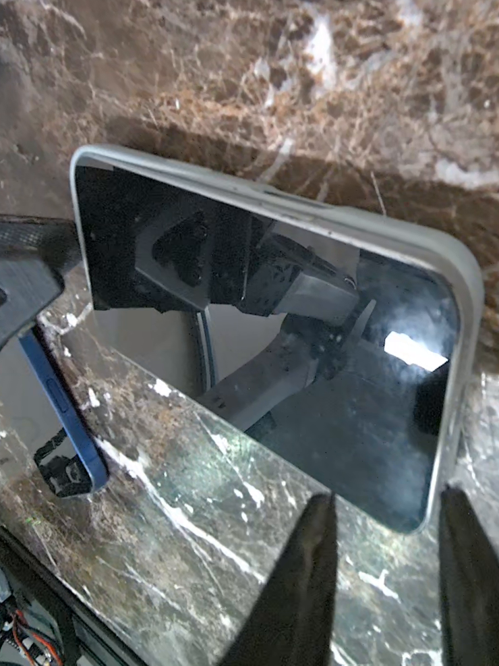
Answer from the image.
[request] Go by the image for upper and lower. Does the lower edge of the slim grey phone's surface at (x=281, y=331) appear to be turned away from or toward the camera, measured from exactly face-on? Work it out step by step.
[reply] Normal (right, down, forward): (-0.70, 0.39, -0.60)
Result: Away from the camera.
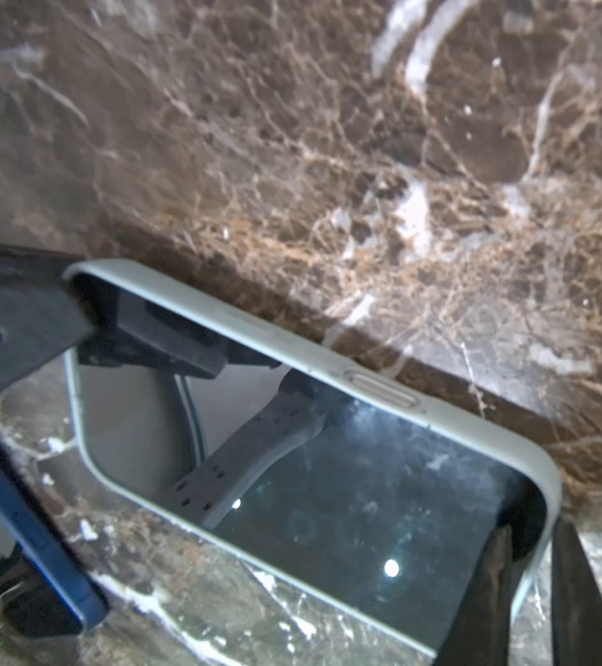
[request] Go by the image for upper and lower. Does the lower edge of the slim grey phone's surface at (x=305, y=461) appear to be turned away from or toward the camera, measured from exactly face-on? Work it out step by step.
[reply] Normal (right, down, forward): (-0.66, 0.25, -0.71)
Result: Away from the camera.
